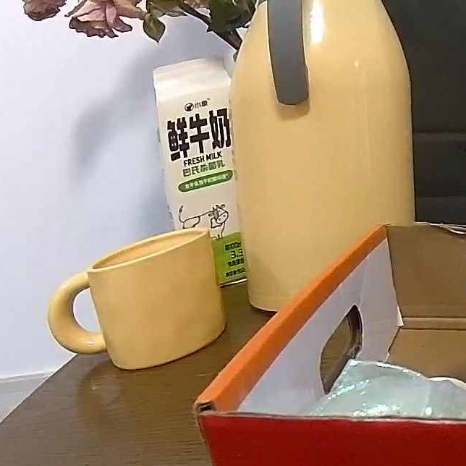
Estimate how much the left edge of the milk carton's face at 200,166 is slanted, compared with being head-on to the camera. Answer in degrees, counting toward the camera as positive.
3

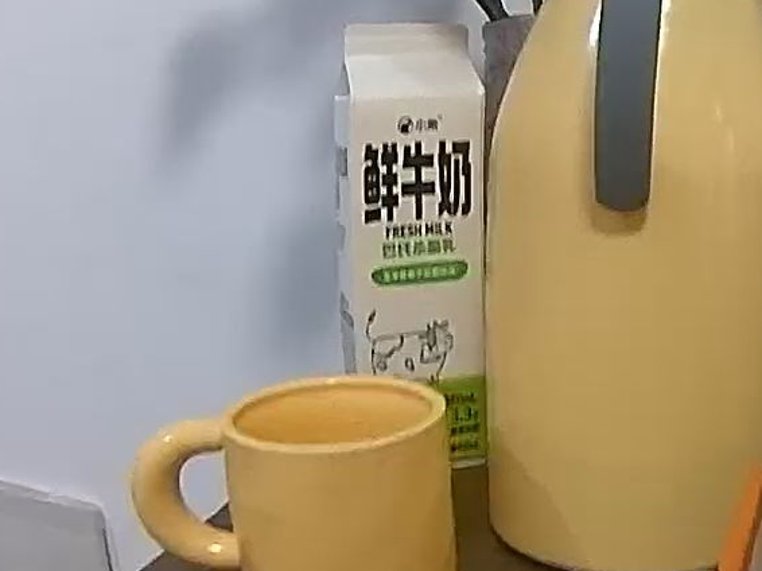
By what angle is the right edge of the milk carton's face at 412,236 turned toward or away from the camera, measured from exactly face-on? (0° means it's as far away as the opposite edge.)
6 degrees away from the camera

